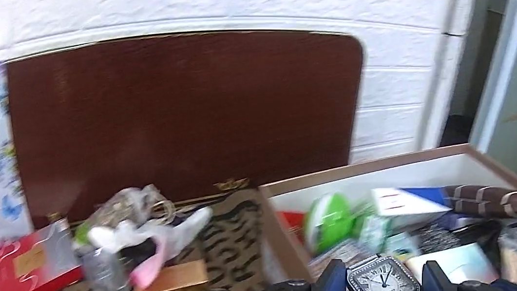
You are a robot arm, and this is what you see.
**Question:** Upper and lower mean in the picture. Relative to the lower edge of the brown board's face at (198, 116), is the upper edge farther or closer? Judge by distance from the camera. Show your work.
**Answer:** Normal (right, down, forward): [0.31, 0.41, -0.86]
Result: closer

